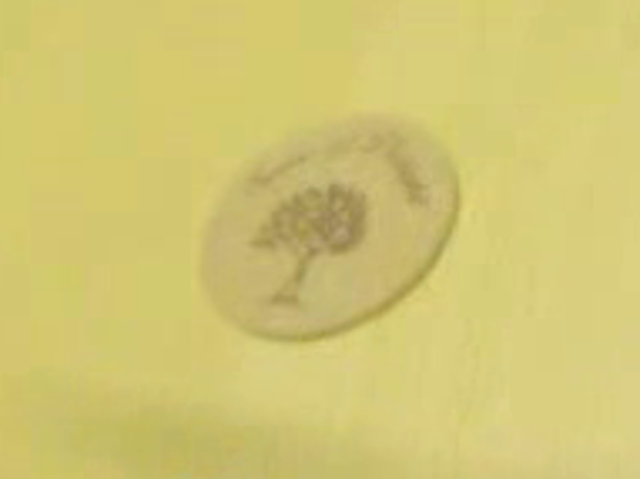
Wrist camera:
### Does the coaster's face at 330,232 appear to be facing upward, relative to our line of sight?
Yes.

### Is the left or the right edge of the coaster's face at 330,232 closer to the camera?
Right.

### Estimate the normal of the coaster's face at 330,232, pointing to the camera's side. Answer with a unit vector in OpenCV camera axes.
[-0.41, -0.58, -0.70]

